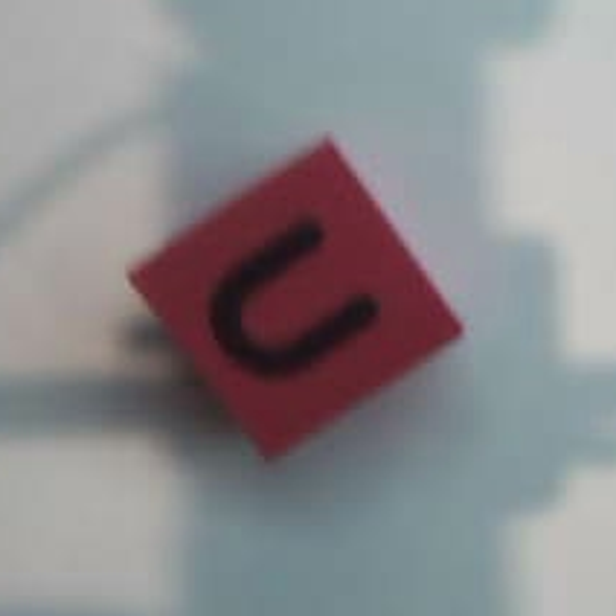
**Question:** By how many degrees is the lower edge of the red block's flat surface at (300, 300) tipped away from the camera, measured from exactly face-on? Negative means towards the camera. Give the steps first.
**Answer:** Normal (right, down, forward): [-0.04, 0.06, -1.00]
Result: 3

